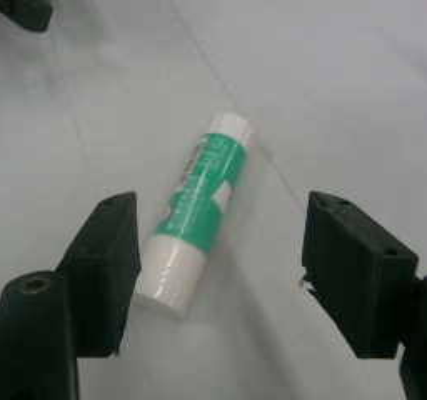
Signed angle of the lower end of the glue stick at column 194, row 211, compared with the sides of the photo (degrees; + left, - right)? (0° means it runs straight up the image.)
23
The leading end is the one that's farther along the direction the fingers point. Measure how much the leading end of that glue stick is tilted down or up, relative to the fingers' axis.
45° up.
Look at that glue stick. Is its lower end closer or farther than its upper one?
Closer.
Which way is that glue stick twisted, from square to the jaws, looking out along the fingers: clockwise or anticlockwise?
Clockwise.
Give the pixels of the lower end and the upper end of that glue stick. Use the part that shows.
column 153, row 308 and column 235, row 114
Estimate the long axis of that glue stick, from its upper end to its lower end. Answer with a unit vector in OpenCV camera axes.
[-0.33, 0.83, -0.45]
